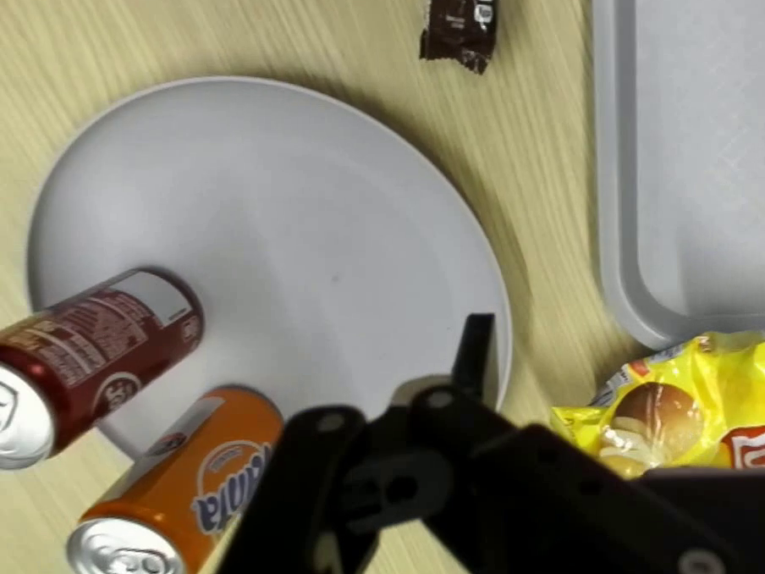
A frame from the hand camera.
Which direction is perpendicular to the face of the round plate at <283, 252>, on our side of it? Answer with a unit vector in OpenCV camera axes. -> (-0.28, 0.38, -0.88)
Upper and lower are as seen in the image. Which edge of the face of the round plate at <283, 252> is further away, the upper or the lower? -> The lower edge
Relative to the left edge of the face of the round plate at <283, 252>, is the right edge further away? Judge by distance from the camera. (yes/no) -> No
